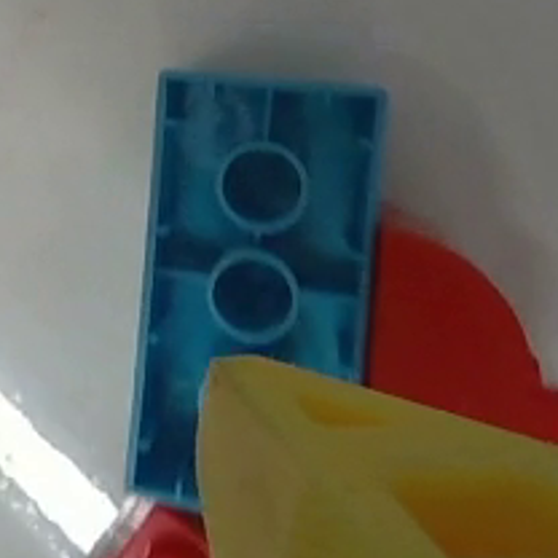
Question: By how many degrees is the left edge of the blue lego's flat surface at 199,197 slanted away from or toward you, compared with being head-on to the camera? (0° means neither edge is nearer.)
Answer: Away by 4°.

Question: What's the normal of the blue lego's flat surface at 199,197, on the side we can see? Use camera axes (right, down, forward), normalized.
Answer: [-0.01, 0.20, -0.98]

